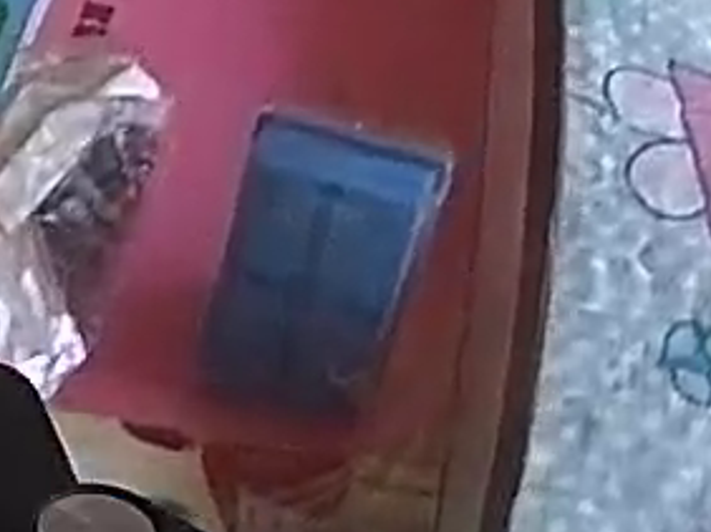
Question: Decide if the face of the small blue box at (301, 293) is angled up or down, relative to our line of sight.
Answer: down

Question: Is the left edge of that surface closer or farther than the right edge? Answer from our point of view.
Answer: farther

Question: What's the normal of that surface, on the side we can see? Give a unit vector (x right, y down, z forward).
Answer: [-0.27, 0.48, -0.84]

